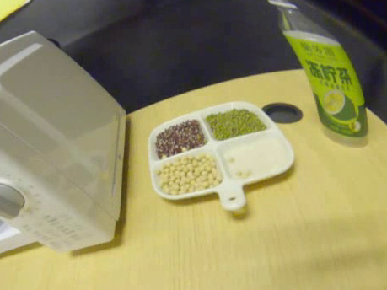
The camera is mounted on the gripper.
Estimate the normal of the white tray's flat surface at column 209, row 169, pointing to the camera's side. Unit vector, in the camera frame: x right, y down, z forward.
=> (-0.29, -0.61, -0.74)
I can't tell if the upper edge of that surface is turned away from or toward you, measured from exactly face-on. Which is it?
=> Away.
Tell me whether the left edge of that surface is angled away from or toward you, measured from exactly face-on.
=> Away.
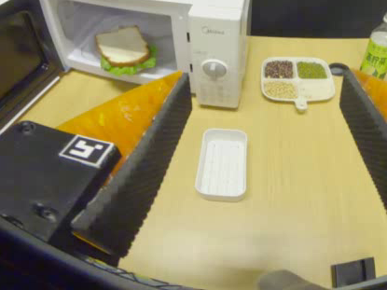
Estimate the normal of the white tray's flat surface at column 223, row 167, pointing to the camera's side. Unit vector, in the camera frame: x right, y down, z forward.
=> (-0.10, -0.56, -0.82)
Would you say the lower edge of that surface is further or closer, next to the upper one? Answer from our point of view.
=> Closer.
